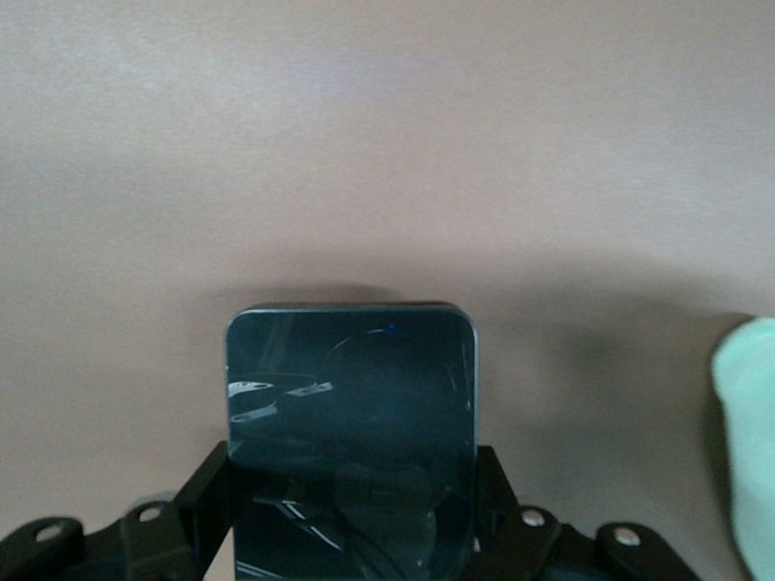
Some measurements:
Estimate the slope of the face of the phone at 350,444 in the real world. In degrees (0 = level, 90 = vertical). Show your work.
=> Normal (right, down, forward): x=-0.03, y=0.03, z=-1.00
Up: x=0.05, y=0.18, z=-0.98
Result: 10°
